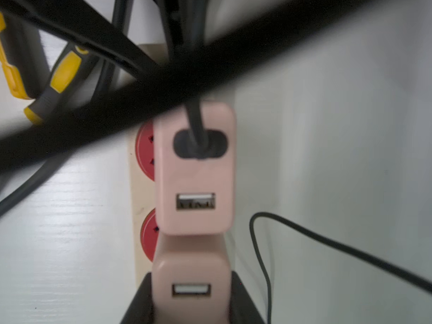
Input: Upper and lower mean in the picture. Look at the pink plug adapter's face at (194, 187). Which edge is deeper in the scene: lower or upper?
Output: Lower.
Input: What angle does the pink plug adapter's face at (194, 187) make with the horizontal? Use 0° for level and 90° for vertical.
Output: 7 deg.
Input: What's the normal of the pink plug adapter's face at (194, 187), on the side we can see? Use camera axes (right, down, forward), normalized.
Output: (0.09, 0.15, -0.99)
